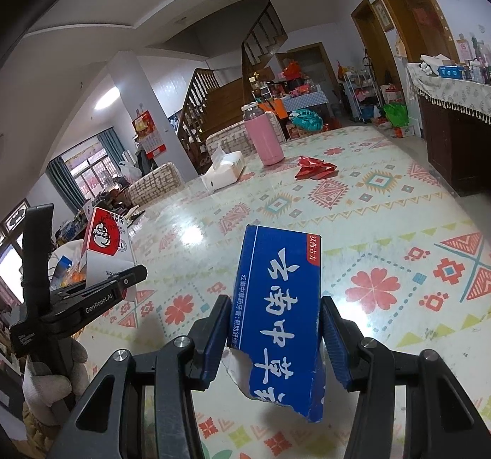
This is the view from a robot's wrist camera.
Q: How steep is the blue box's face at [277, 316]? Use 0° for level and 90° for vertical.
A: 30°
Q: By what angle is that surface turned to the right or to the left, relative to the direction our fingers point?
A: 2° right
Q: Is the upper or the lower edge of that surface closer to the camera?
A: lower
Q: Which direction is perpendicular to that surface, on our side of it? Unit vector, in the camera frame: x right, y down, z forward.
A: [-0.09, -0.56, -0.82]
